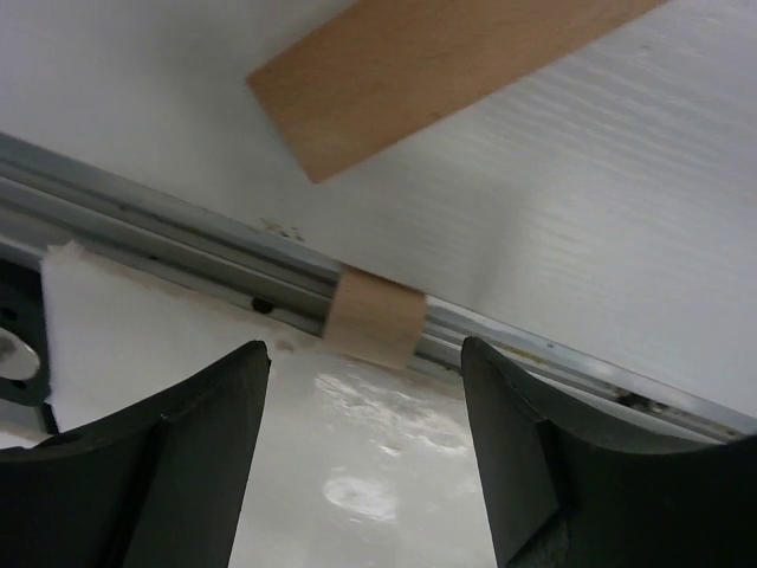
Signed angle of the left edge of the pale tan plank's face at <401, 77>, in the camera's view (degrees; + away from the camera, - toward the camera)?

5

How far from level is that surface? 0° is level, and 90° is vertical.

1°

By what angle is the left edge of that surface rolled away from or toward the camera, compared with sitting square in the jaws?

7° away

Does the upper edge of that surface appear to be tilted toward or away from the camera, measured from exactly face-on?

Toward

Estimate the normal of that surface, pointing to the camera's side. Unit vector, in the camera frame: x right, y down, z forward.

[-0.12, 0.54, -0.83]

